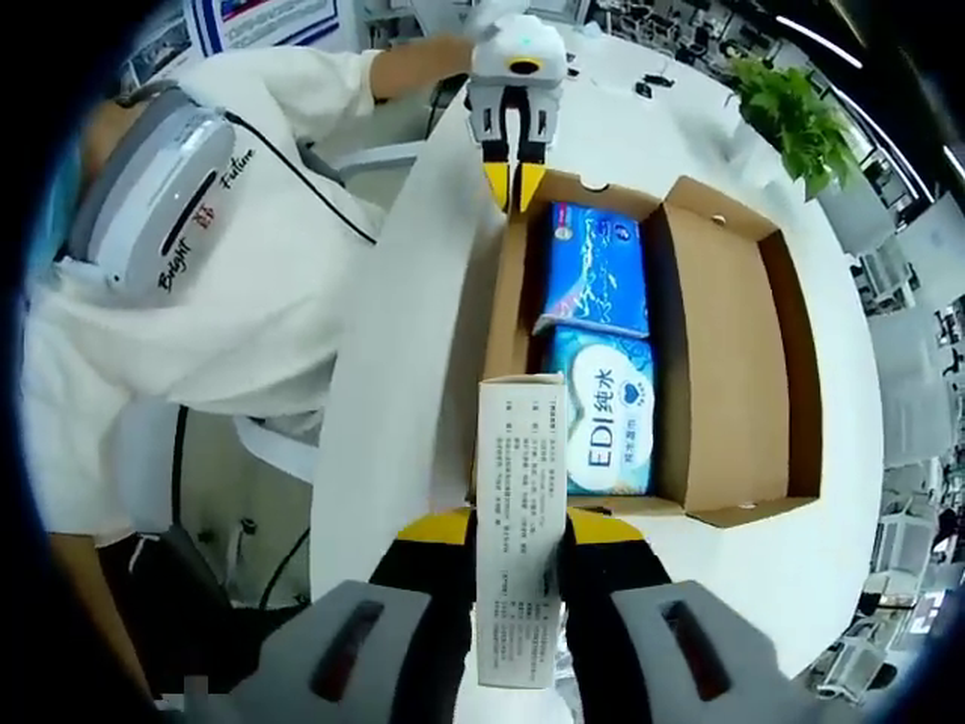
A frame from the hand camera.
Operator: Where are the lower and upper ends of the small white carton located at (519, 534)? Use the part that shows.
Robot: (514, 689) and (522, 374)
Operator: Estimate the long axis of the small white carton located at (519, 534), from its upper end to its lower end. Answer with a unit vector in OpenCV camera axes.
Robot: [-0.04, 0.96, -0.26]
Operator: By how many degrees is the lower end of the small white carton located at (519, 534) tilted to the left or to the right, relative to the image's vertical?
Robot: 2 degrees to the left
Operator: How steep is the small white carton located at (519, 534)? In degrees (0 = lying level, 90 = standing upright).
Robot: 2 degrees
